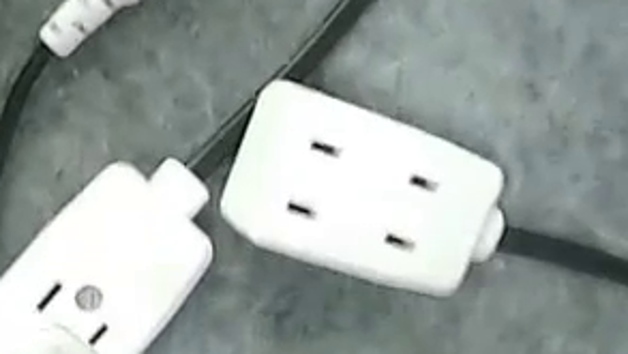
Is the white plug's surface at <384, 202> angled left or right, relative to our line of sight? Right.
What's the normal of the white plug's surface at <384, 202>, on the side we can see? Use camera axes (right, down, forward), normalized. [0.30, 0.11, -0.95]
